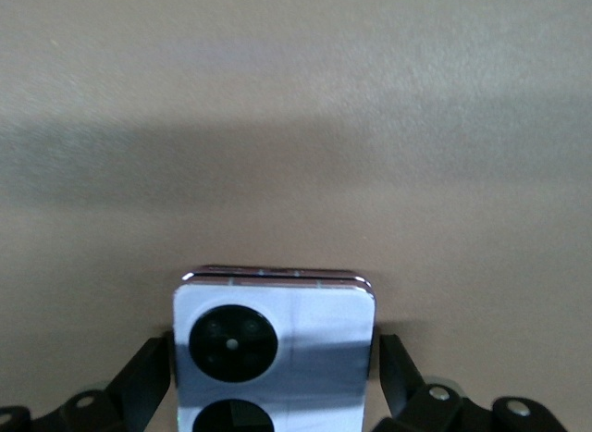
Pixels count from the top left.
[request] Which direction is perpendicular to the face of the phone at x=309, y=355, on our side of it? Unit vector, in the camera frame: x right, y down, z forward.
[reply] (0.04, 0.22, -0.97)
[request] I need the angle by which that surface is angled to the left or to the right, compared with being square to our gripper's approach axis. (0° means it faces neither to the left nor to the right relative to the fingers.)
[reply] to the right by 2°
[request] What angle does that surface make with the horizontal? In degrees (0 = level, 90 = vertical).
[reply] 2°
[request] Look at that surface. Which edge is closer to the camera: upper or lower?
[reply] the upper edge
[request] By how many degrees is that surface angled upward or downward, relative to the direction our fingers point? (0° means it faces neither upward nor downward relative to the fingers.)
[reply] downward by 6°
